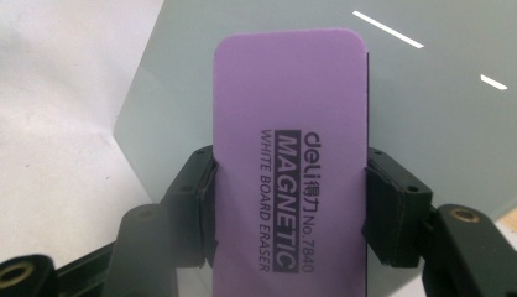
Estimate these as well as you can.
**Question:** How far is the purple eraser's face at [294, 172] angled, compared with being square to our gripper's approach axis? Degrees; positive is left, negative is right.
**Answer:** 8

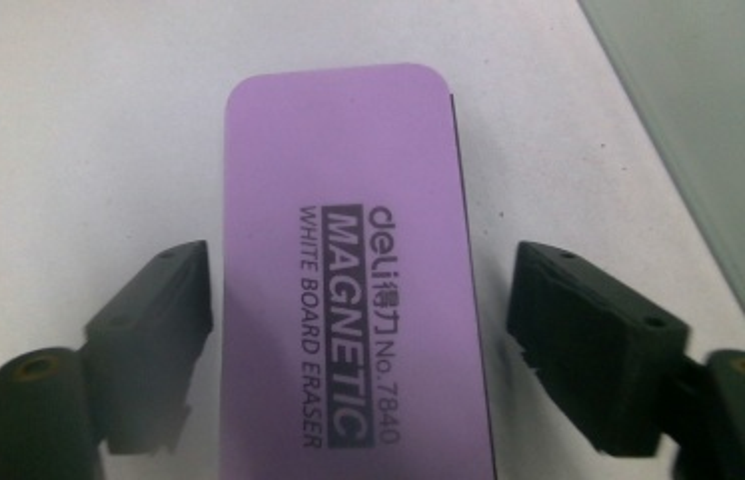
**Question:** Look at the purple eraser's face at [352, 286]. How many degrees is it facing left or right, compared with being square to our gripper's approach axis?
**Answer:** 7 degrees left

